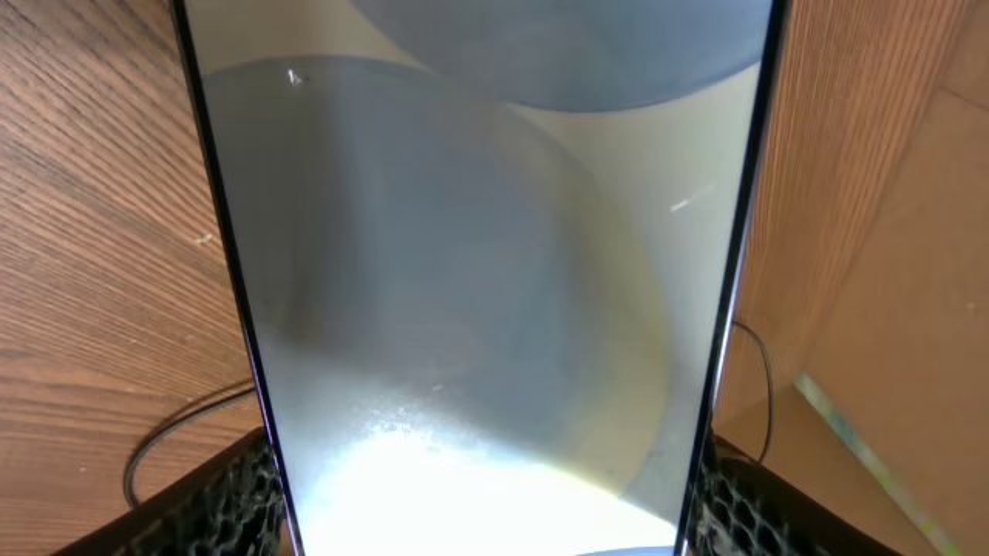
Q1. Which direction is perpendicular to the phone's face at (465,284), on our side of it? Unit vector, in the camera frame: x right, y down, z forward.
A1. x=0.00, y=0.38, z=-0.93

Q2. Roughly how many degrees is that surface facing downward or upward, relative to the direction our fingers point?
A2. 4° upward.

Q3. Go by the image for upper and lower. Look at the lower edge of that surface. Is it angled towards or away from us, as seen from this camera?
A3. Away from us.

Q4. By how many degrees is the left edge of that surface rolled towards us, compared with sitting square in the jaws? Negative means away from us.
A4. 0

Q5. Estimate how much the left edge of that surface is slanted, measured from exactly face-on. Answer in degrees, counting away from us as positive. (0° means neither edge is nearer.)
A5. 3

